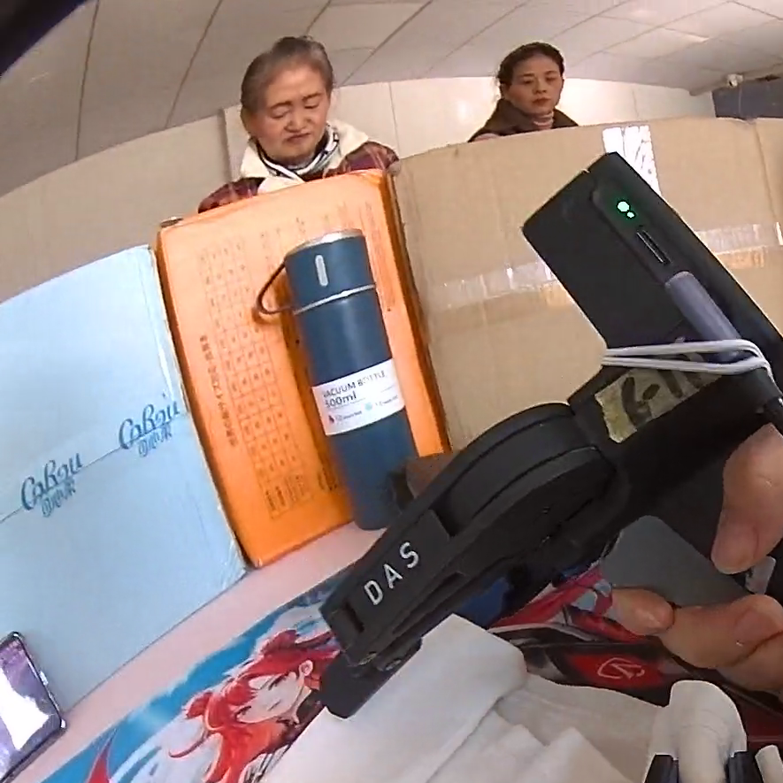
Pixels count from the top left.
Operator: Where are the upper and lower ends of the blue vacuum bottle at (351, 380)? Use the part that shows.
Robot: (321, 236) and (392, 523)
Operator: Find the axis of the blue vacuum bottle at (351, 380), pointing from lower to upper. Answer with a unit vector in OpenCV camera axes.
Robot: (-0.27, -0.96, -0.09)
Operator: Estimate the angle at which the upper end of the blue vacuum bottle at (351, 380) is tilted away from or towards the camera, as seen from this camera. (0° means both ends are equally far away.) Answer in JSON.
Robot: {"direction": "towards", "degrees": 3}
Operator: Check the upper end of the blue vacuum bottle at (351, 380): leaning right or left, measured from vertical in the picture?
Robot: left
